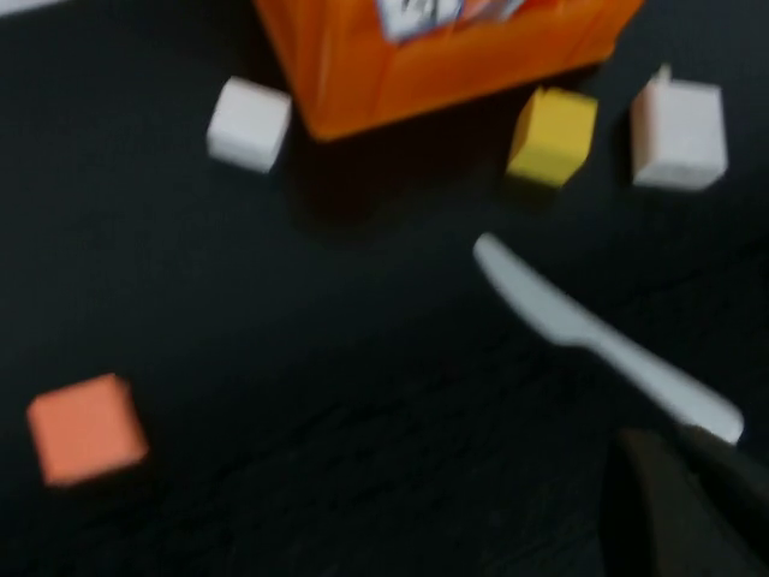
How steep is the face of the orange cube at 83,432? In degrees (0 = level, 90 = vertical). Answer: 1 degree
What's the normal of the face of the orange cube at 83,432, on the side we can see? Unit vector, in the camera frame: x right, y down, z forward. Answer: [0.14, -0.29, -0.95]
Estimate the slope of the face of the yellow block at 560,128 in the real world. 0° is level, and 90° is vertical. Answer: 2 degrees
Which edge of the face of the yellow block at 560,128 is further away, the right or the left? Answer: right
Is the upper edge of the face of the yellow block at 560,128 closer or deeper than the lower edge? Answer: deeper
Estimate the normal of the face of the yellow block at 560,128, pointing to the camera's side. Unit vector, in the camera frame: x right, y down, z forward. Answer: [0.13, -0.29, -0.95]
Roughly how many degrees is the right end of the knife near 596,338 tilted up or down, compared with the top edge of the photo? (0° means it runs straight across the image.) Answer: 34 degrees down
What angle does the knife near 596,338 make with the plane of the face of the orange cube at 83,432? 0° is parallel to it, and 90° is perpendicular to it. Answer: 1 degree
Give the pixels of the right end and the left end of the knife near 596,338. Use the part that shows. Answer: 741,436 and 469,252
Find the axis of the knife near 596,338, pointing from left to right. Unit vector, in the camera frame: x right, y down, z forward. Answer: [0.82, 0.57, -0.08]
